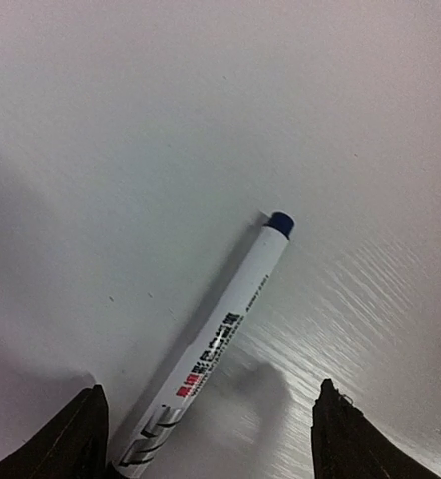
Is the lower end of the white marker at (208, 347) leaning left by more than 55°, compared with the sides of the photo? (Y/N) N
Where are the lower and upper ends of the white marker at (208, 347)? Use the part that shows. (121, 475) and (288, 215)
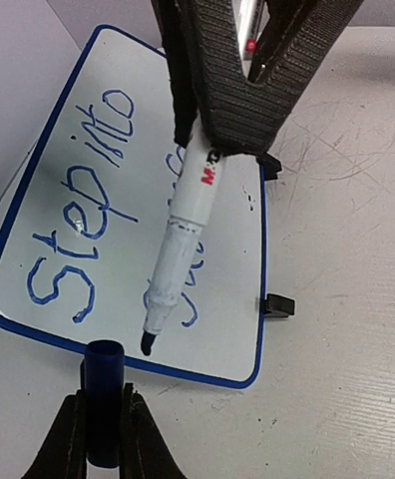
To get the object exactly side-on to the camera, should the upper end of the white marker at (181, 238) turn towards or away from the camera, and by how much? Turn it away from the camera by 9°
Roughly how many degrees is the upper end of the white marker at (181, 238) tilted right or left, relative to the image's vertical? Right by 17°
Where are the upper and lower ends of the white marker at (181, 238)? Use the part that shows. (213, 119) and (144, 354)
